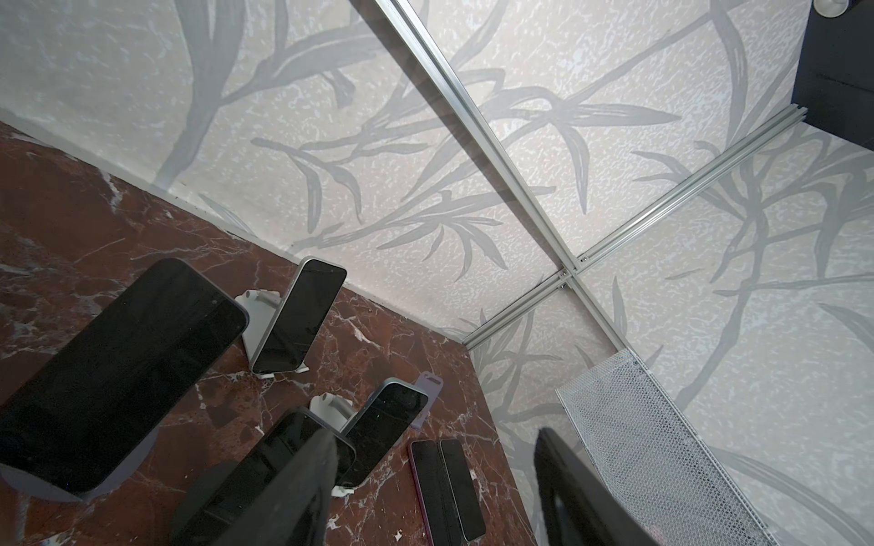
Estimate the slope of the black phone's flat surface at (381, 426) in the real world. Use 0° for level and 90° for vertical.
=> 71°
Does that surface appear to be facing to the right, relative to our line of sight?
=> yes
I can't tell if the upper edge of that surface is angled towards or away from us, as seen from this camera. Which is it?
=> towards us
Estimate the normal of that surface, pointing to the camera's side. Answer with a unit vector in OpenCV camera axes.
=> [0.42, 0.43, -0.80]
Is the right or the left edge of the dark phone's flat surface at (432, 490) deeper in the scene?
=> the right edge
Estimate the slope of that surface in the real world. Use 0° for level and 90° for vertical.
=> 1°
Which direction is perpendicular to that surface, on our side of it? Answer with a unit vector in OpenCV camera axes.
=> [0.75, -0.57, -0.34]
